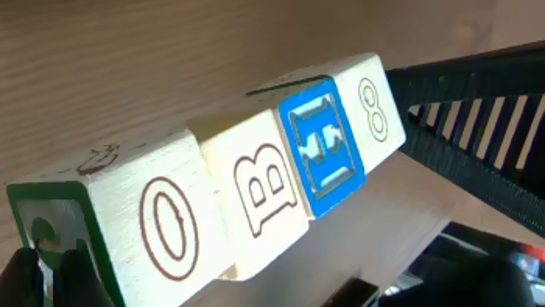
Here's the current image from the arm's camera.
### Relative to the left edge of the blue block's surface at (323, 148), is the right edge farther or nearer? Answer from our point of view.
farther

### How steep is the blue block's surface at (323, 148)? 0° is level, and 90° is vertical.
22°

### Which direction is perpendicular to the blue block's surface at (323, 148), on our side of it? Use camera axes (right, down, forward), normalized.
[0.80, -0.11, -0.59]

